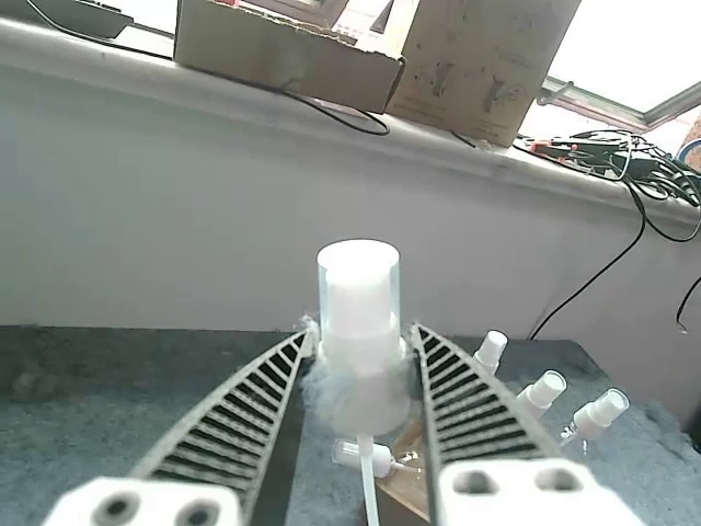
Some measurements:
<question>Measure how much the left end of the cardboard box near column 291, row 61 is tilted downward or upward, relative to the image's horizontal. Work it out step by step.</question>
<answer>Ends: left column 176, row 27; right column 397, row 91
Result: 16° upward.</answer>
